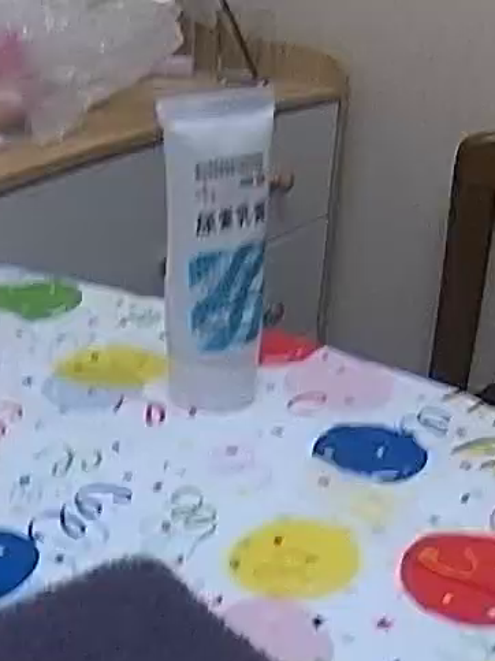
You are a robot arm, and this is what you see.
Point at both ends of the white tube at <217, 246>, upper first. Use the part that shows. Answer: <216, 87> and <217, 409>
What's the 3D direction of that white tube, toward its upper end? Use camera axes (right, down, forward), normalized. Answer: x=0.03, y=-0.94, z=-0.33
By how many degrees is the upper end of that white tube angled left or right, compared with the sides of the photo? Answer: 0°
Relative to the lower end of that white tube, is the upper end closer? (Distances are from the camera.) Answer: Yes
